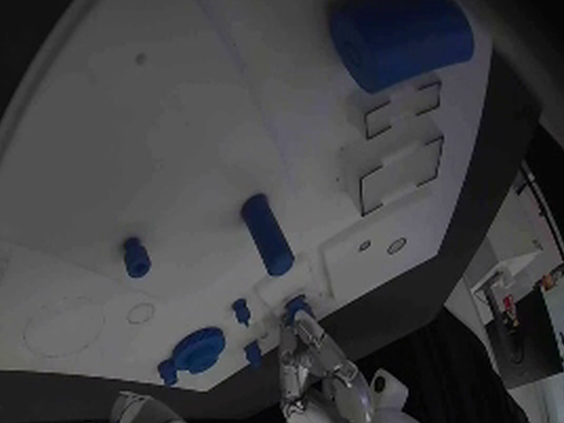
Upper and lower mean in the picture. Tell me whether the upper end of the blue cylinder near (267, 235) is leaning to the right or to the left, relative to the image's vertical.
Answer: left
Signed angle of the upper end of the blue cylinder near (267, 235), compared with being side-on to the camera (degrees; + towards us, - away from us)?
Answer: -31
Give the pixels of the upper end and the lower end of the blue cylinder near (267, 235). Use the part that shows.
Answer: (249, 198) and (284, 272)
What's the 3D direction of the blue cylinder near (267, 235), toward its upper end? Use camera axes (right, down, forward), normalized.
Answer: x=-0.44, y=-0.72, z=0.53
